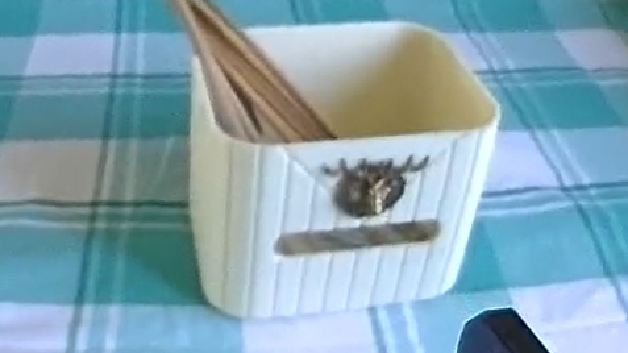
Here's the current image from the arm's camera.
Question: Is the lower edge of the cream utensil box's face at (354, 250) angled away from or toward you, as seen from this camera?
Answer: away from me

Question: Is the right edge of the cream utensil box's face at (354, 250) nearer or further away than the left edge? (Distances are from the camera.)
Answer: further away

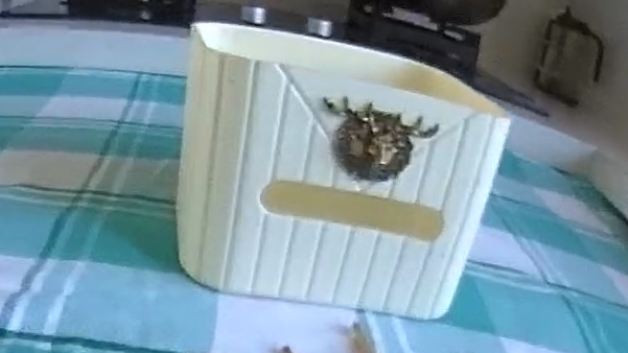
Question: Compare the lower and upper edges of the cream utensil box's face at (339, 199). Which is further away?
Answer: the lower edge

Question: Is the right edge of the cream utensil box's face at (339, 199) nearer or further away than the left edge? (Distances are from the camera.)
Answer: further away

